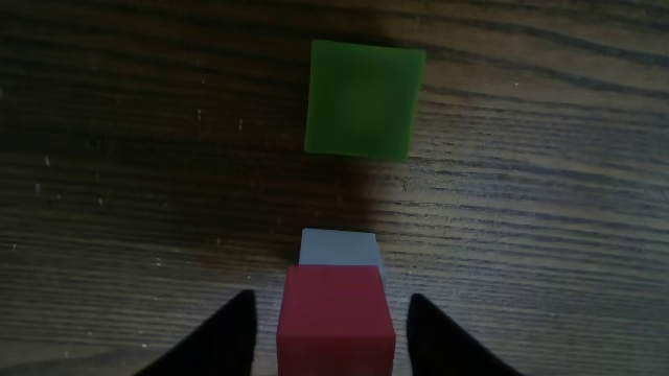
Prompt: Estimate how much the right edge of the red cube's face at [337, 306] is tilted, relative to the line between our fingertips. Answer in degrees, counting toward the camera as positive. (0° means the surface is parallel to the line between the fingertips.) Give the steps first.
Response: Normal (right, down, forward): x=0.03, y=-0.93, z=-0.36
Line between the fingertips: x=1.00, y=0.01, z=-0.04
Result: -2

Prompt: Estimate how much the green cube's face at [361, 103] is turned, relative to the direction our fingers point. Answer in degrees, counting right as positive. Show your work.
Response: Normal (right, down, forward): x=-0.01, y=0.31, z=-0.95
Fingers: x=0.04, y=-0.45, z=0.89
Result: 2

